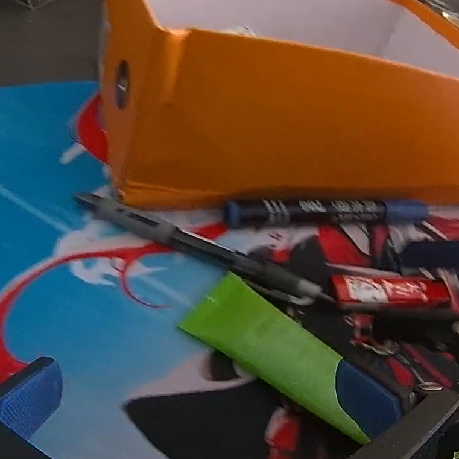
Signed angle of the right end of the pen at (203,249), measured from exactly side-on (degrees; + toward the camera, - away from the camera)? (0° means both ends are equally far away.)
6
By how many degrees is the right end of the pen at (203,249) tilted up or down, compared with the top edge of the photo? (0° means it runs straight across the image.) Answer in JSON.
{"direction": "down", "degrees": 22}
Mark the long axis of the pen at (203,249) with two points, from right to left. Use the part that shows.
(332,302) and (75,196)
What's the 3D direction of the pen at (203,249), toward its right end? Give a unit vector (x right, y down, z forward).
x=0.92, y=0.38, z=-0.05
